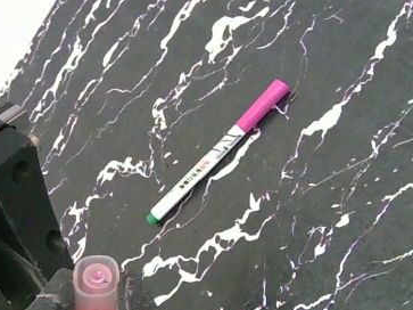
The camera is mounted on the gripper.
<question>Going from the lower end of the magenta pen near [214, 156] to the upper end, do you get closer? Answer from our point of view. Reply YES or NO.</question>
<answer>YES</answer>
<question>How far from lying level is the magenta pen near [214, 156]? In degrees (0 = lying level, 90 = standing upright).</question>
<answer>1°</answer>
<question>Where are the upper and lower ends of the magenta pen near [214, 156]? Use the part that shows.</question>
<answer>[285, 84] and [149, 222]</answer>
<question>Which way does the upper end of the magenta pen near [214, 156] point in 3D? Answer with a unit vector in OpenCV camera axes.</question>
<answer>(0.69, -0.70, -0.19)</answer>
